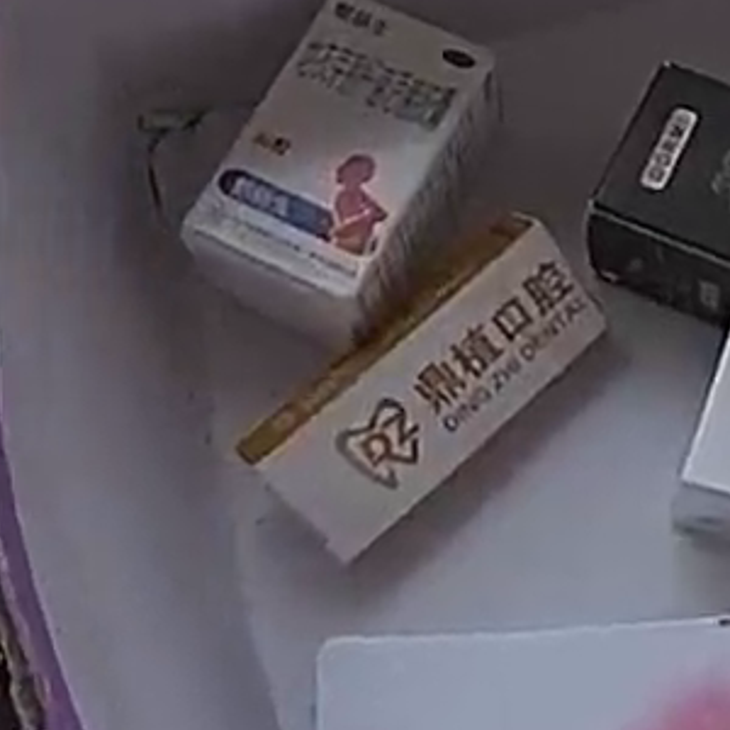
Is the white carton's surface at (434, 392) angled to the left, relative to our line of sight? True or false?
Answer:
false
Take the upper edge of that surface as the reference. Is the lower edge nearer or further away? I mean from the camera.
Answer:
further away
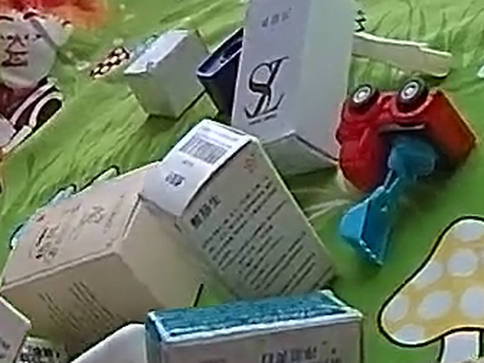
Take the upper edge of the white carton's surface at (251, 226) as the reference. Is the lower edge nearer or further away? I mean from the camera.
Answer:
further away
